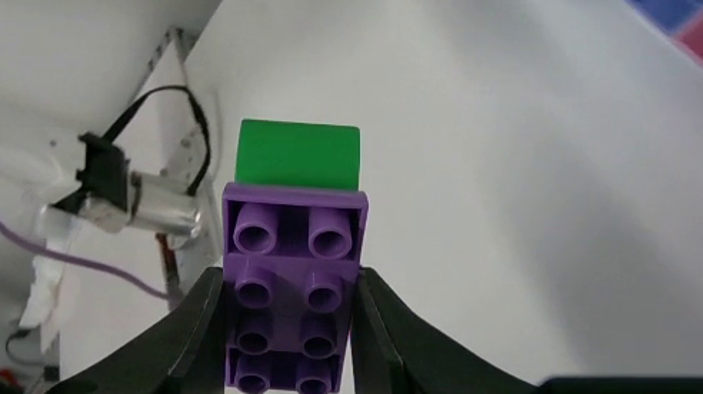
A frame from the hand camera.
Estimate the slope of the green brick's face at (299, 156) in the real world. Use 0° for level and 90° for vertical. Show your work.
Normal (right, down, forward): x=0.15, y=-0.52, z=-0.84
Up: x=-0.71, y=-0.21, z=-0.67
Result: 55 degrees
